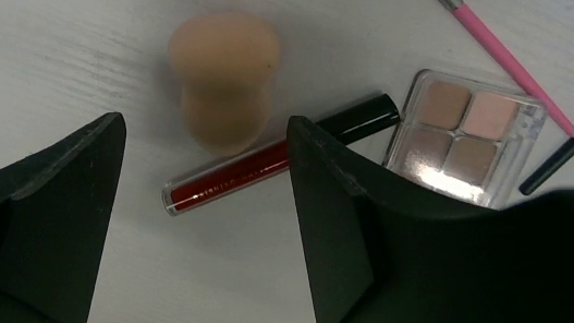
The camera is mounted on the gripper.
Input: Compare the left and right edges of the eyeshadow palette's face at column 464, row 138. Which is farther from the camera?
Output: The right edge
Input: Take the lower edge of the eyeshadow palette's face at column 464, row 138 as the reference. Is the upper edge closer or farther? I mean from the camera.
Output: Closer
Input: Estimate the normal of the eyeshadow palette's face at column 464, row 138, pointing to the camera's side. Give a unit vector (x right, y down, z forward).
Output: x=0.16, y=0.45, z=-0.88
